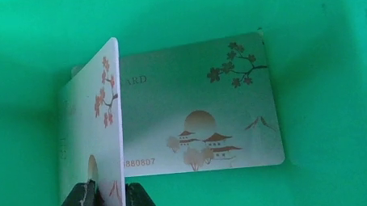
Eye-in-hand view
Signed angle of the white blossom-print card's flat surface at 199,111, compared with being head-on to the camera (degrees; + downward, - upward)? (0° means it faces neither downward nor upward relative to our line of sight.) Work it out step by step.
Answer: Normal (right, down, forward): x=-0.08, y=-0.08, z=-0.99
Result: -3
